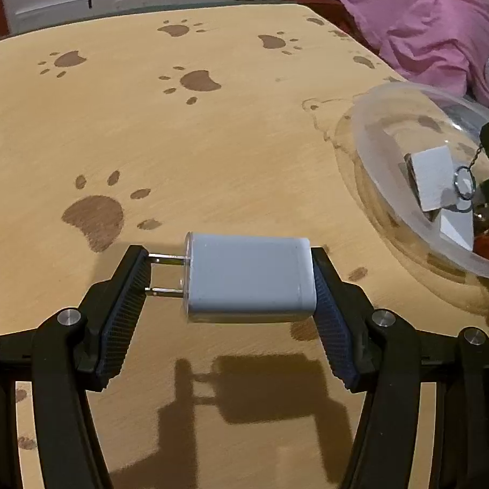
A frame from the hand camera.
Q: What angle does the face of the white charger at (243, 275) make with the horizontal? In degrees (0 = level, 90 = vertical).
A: 5 degrees
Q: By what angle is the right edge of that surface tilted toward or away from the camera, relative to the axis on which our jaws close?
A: 3 degrees away
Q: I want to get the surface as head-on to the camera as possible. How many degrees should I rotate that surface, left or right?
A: turn it 7 degrees left
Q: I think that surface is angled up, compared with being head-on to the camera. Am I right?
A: yep
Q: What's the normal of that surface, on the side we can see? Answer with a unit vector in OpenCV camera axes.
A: [0.12, -0.43, -0.89]
